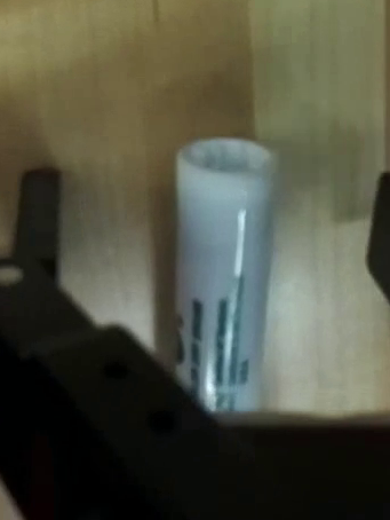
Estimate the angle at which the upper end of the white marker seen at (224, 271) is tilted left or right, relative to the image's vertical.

right by 2 degrees

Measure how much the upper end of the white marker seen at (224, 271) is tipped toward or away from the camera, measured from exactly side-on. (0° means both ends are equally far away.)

toward the camera by 26 degrees

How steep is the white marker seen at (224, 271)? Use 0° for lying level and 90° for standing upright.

2 degrees

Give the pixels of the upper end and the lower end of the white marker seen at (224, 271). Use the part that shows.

(228, 138) and (220, 411)

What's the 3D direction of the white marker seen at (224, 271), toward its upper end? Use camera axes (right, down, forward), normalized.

(0.03, -0.91, -0.42)

